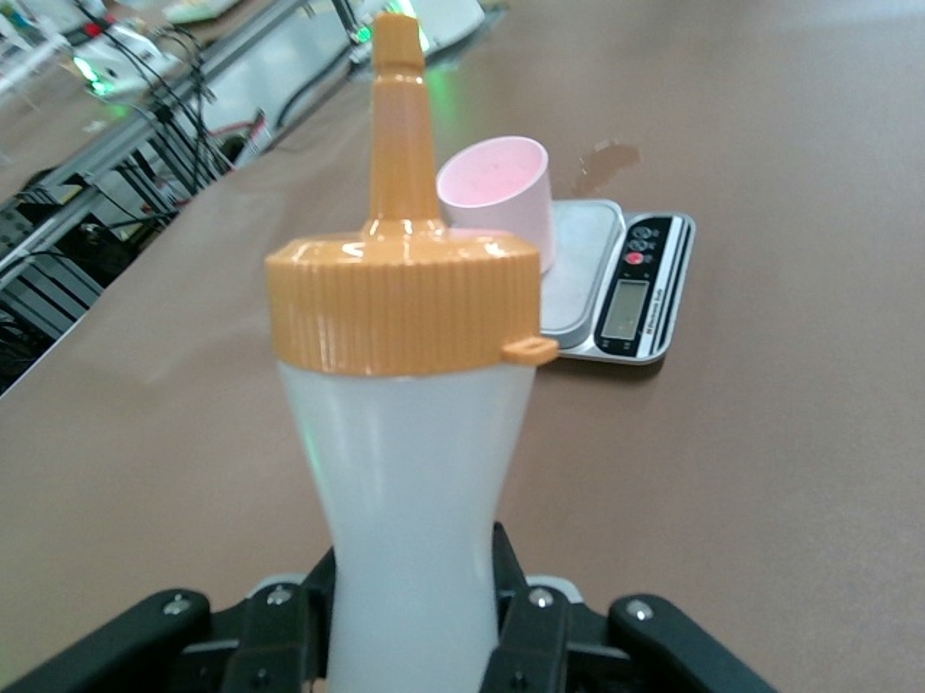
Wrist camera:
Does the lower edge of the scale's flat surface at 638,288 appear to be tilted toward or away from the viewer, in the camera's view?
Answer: Toward the viewer
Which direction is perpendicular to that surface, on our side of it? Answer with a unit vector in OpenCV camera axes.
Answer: x=-0.29, y=-0.62, z=-0.73
